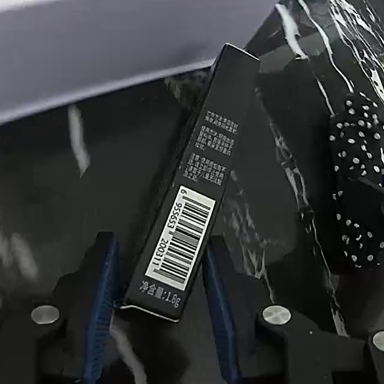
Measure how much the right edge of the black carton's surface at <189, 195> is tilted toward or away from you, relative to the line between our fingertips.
11° away
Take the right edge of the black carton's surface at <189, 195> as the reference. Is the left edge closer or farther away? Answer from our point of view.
Closer
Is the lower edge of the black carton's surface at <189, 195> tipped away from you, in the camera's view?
No
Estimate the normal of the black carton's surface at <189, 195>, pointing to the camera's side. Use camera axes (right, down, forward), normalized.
[0.28, -0.41, -0.87]
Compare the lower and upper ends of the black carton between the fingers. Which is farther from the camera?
Upper
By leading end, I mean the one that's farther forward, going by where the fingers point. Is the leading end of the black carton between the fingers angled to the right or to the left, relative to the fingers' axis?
Right
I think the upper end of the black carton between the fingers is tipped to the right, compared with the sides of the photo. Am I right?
Yes
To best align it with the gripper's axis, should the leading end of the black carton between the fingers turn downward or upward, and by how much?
Turn it 39° down
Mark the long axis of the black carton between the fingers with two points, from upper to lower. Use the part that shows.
<240, 48> and <149, 317>
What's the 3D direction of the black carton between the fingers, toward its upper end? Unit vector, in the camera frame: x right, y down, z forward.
[0.29, -0.83, 0.49]
